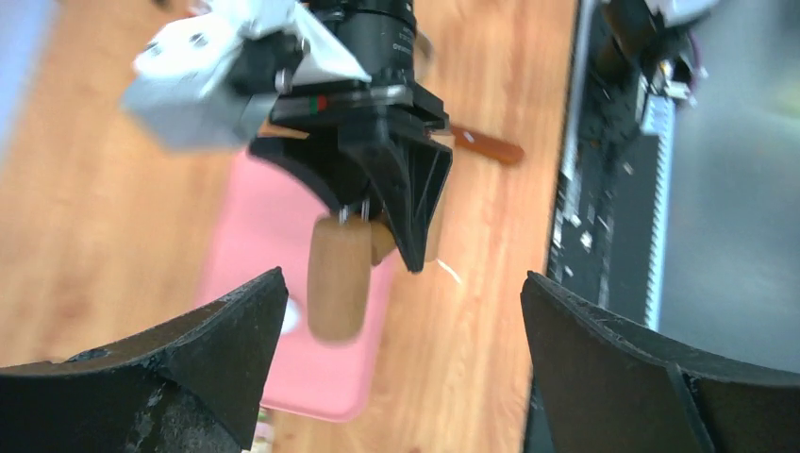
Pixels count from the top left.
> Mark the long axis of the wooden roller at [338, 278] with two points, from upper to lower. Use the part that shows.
[346, 216] and [330, 342]
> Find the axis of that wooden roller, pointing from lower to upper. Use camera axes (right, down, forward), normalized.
[0.15, -0.96, -0.23]
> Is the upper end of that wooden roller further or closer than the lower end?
Closer.
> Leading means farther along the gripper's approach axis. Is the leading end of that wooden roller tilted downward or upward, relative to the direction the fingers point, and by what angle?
53° upward.
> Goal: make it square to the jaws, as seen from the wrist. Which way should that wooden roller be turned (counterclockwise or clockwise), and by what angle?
Turn it 10° counterclockwise.
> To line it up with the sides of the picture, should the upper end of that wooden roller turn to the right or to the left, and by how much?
Turn it 7° to the left.
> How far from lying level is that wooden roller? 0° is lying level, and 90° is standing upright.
24°.
